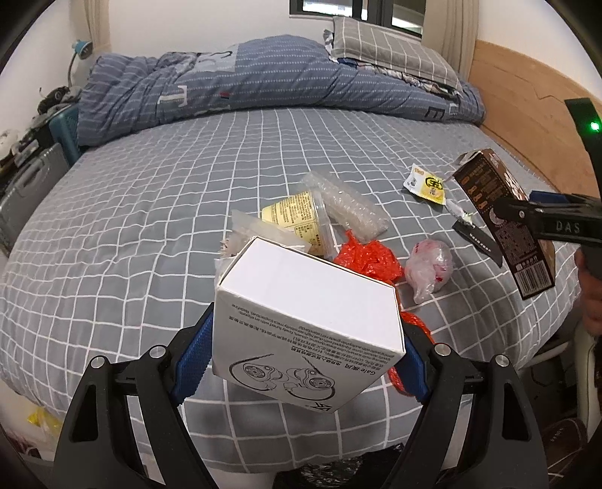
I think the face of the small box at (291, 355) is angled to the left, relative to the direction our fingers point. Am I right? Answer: Yes
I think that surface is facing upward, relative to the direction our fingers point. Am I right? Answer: No
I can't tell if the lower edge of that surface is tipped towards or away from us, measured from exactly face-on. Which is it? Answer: Away from us
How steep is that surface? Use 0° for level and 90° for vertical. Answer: 70°
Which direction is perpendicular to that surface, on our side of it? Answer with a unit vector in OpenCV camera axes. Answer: x=-0.17, y=0.44, z=-0.88
